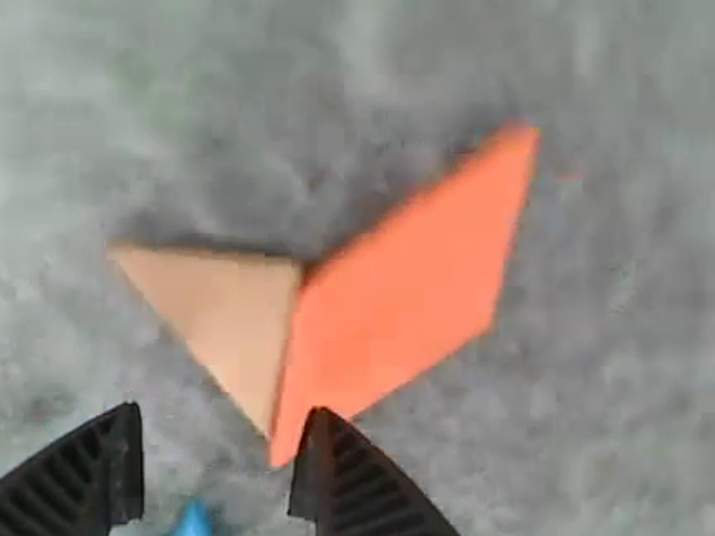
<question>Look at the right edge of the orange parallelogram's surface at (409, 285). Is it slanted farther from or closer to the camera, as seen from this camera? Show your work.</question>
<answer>Normal (right, down, forward): (0.15, 0.30, -0.94)
Result: Farther from the camera.</answer>
